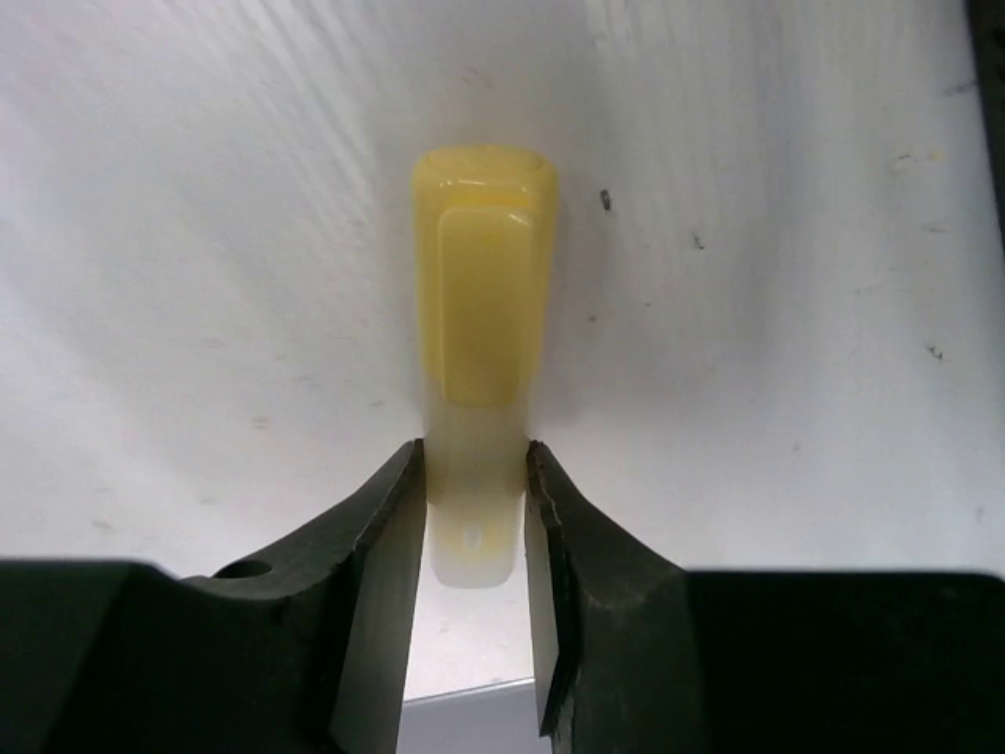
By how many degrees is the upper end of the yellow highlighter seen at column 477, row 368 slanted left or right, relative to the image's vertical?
Right by 2°.
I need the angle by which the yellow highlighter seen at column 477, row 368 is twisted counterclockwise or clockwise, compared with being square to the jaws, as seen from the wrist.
Clockwise by 3°.
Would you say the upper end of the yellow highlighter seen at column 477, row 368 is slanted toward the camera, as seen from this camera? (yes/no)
Yes.
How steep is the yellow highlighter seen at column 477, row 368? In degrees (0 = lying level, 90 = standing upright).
3°.
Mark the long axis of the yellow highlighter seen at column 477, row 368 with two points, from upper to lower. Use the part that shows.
column 485, row 146 and column 470, row 587
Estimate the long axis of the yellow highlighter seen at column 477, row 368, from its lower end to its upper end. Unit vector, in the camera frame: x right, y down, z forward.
[0.05, -0.79, -0.62]
